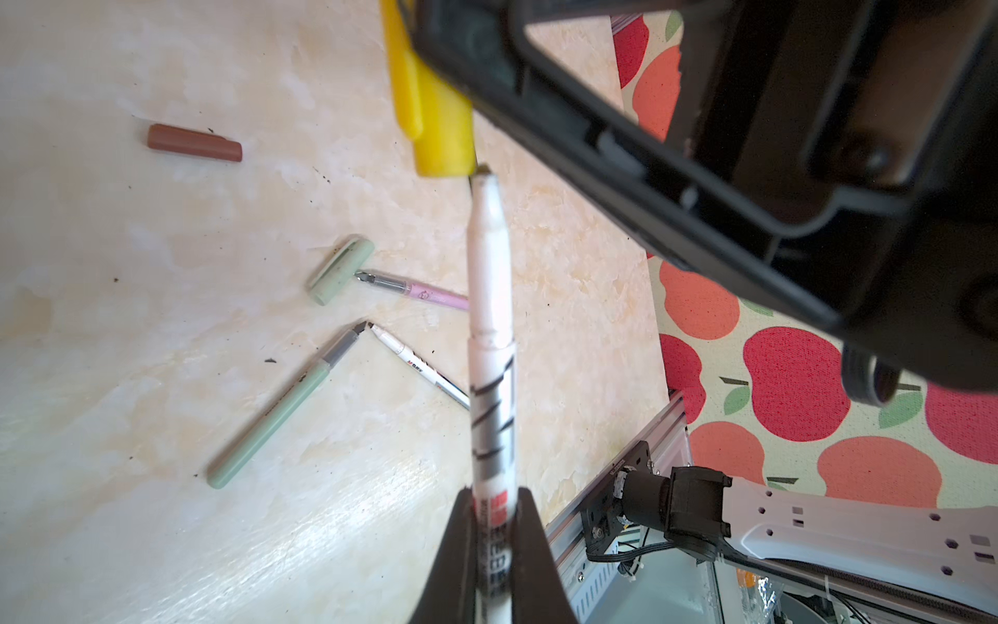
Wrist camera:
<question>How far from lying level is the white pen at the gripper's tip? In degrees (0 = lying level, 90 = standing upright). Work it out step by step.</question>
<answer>Ends: upper x=488, y=165; lower x=496, y=623
Axis, lower to upper (right, down, forward): [-0.02, -0.98, -0.19]
Up: [0.71, -0.10, -0.69]
Result: 13 degrees</answer>
